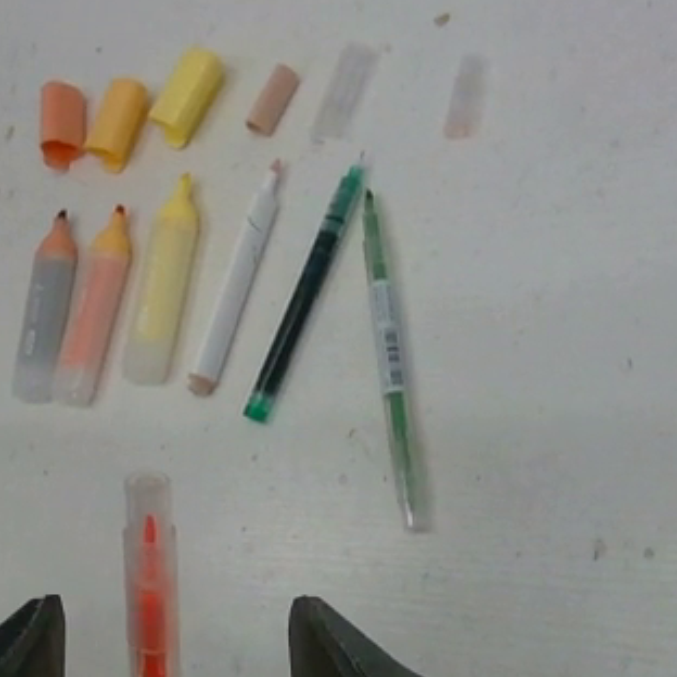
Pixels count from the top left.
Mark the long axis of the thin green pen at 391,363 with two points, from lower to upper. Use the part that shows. 414,531 and 366,190
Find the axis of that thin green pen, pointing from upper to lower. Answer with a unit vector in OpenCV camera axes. (0.13, 0.92, -0.37)
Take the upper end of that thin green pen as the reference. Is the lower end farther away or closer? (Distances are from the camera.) closer
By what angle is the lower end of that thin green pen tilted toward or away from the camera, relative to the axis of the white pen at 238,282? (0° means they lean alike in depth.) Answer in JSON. {"direction": "toward", "degrees": 7}
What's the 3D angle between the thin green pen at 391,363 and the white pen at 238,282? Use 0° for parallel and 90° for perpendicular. 26°
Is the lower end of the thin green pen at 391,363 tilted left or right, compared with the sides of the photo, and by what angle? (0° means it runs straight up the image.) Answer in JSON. {"direction": "right", "degrees": 8}
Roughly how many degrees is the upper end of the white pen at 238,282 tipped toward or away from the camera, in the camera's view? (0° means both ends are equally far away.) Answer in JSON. {"direction": "away", "degrees": 15}
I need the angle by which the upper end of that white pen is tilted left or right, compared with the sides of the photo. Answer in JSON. {"direction": "right", "degrees": 19}
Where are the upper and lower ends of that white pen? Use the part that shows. 279,161 and 199,395
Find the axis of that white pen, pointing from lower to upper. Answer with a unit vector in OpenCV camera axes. (0.30, -0.92, 0.23)
